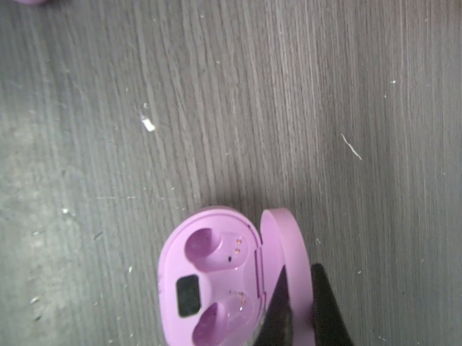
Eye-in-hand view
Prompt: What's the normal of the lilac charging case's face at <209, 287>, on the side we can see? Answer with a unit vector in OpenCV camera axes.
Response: x=0.06, y=0.10, z=-0.99

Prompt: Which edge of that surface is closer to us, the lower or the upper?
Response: upper

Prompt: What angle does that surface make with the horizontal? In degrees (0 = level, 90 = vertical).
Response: 4°

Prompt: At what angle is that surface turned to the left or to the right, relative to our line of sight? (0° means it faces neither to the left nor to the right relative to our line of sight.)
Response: 1° right

